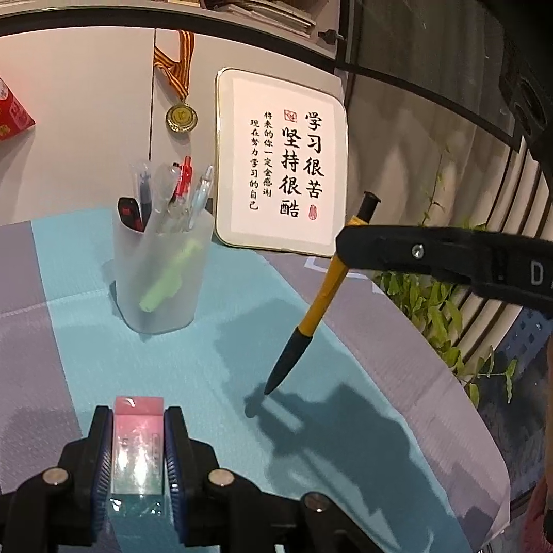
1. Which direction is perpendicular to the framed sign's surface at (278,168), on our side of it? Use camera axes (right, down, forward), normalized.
(0.41, 0.20, -0.89)
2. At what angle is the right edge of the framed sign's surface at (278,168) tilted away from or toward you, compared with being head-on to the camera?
Away from me by 26°.
